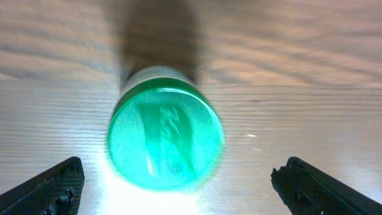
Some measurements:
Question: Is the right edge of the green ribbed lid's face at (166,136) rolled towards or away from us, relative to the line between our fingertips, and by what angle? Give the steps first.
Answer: Normal (right, down, forward): (0.17, 0.29, -0.94)
Line between the fingertips: (1.00, 0.01, 0.04)
Result: away by 8 degrees

